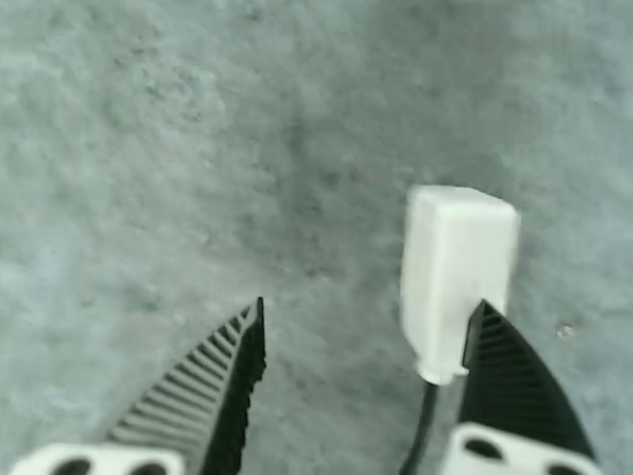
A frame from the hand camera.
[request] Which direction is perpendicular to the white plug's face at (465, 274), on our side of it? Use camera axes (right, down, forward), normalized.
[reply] (0.12, 0.26, -0.96)
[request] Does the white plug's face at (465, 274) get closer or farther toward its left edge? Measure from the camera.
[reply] closer
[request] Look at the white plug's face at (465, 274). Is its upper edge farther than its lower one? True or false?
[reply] false
